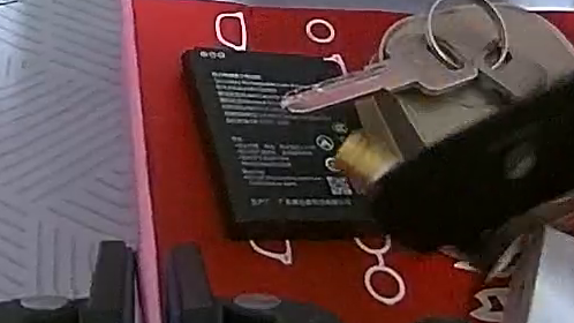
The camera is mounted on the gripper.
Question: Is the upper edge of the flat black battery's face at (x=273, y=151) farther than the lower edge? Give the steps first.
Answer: Normal (right, down, forward): [0.24, -0.61, -0.75]
Result: Yes

